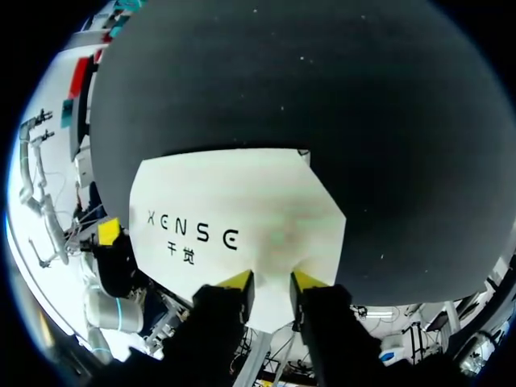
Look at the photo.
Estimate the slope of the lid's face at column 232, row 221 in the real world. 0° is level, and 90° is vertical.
22 deg
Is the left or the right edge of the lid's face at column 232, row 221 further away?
Left
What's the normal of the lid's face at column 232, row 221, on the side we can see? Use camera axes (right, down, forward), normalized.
[-0.37, -0.06, -0.93]
